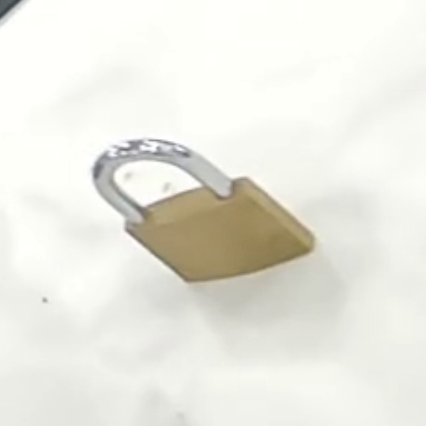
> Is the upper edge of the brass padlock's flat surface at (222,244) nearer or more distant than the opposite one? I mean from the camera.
Nearer
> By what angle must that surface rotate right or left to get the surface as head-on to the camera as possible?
Turn it 13° right
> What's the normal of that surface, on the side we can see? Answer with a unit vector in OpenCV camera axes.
[-0.16, 0.68, -0.72]
